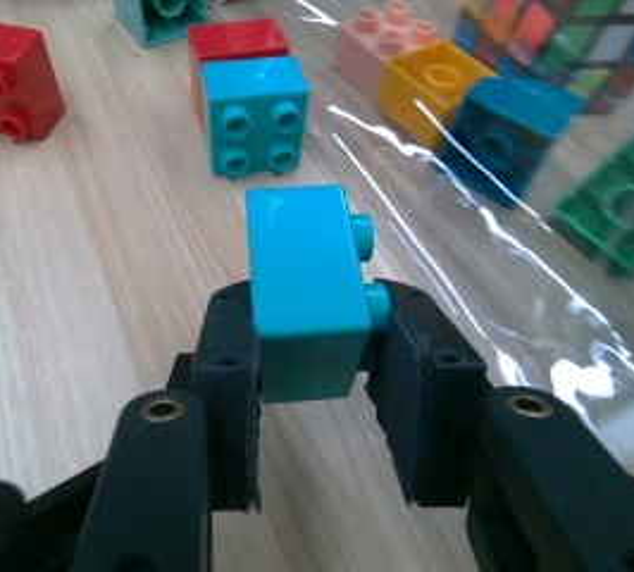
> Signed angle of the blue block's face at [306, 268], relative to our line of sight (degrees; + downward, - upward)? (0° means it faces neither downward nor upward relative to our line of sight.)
-30
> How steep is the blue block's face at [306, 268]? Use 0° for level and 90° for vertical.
7 degrees.
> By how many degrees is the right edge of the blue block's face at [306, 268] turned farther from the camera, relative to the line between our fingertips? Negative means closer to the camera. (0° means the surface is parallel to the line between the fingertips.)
-2
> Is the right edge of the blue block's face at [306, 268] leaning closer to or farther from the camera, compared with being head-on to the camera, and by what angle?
Farther from the camera by 2 degrees.
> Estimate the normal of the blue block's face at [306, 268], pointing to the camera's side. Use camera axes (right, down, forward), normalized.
x=0.05, y=-0.47, z=-0.88
